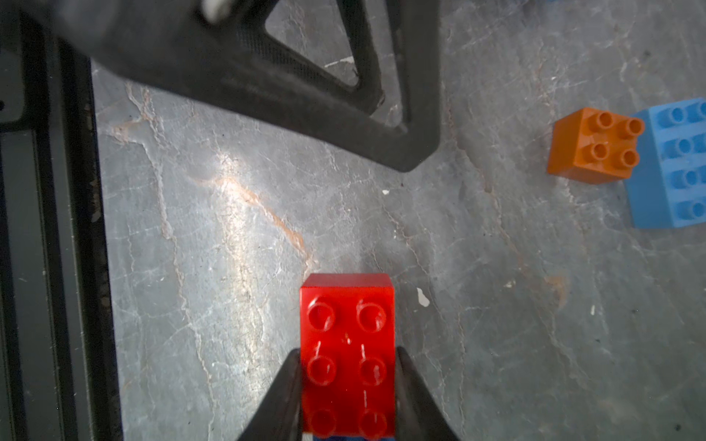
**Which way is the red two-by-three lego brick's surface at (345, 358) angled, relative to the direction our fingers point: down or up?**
Up.

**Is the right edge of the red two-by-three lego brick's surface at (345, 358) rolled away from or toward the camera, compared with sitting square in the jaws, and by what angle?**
3° toward.

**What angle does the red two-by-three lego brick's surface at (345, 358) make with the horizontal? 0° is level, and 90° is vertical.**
4°.

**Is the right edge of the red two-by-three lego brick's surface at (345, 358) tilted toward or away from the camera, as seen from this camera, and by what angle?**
3° toward.

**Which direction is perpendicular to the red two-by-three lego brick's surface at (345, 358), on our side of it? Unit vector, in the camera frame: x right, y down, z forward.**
(-0.03, -0.08, -1.00)

